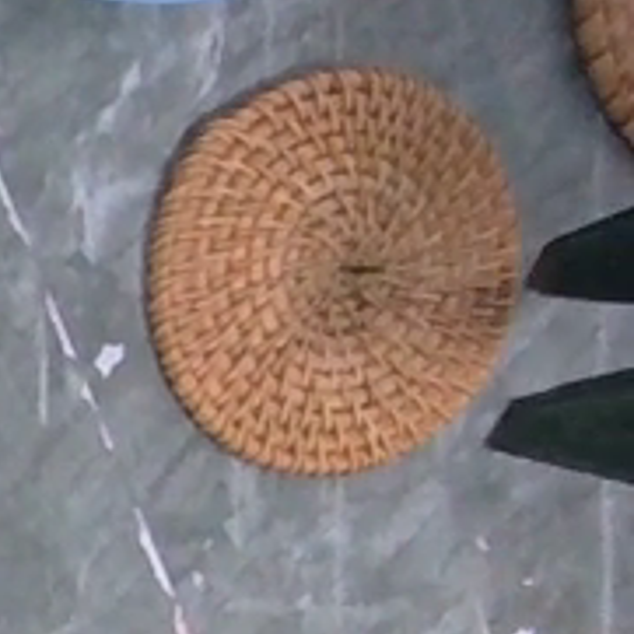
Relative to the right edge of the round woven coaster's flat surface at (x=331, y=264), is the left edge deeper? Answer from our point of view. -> No.
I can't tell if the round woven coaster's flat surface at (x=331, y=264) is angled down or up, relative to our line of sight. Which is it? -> Up.
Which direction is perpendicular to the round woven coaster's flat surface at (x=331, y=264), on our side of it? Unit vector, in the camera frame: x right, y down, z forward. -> (0.72, -0.09, -0.69)
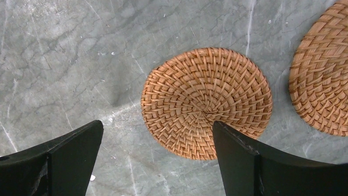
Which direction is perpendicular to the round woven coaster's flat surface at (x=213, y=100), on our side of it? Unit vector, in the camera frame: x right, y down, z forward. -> (-0.07, 0.42, -0.91)
